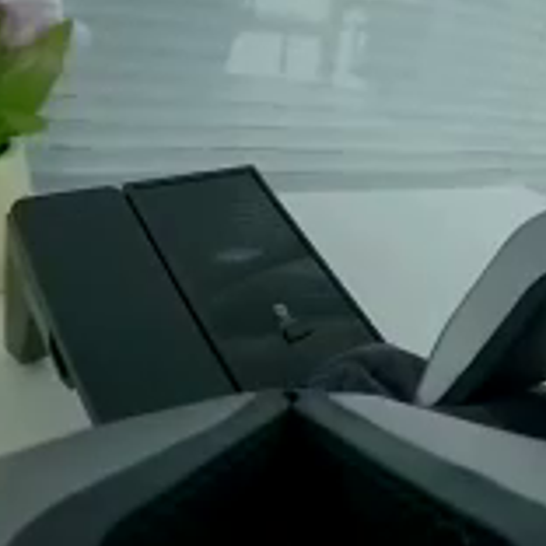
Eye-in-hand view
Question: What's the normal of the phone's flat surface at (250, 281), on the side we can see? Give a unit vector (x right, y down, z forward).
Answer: x=0.43, y=-0.58, z=-0.69

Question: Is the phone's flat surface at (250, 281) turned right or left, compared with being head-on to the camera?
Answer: Right

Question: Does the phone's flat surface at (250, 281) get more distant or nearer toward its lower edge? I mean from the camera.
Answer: Nearer

